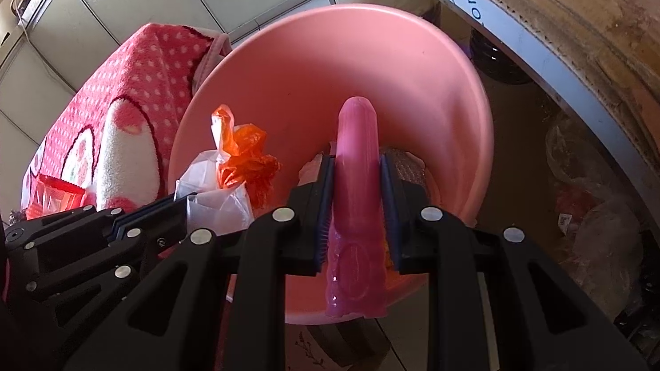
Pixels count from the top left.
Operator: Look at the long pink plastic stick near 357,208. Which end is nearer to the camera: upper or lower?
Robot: The lower end.
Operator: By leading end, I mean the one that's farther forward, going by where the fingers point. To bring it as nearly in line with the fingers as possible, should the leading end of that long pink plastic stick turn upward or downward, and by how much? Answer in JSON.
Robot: {"turn": "down", "degrees": 41}
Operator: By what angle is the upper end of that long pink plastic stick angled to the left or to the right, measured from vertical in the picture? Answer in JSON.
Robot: {"direction": "none", "degrees": 0}
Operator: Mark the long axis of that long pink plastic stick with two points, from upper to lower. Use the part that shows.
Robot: 358,96 and 356,318
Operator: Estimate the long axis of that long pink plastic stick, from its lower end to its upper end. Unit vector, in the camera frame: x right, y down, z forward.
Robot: x=0.05, y=-0.96, z=0.26
